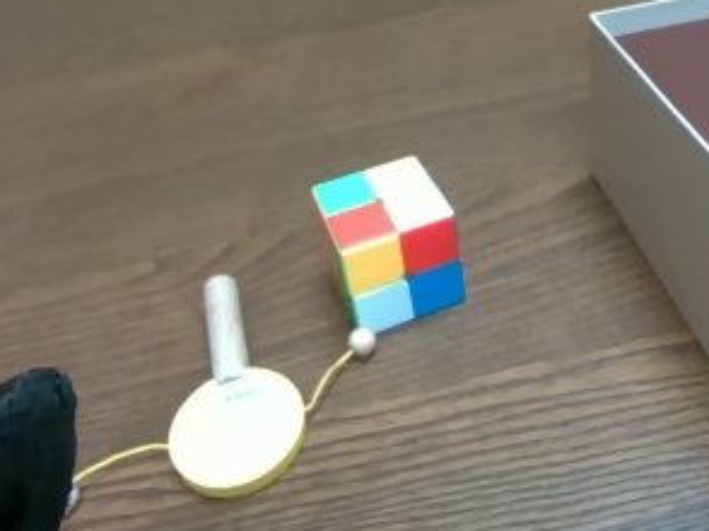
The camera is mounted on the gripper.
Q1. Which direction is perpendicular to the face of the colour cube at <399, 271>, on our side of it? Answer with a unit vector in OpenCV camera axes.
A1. [0.27, 0.61, -0.74]

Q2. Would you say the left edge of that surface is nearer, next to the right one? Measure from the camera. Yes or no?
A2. yes

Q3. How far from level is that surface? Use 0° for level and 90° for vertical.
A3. 89 deg

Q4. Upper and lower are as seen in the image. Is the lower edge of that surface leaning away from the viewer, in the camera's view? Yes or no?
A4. yes

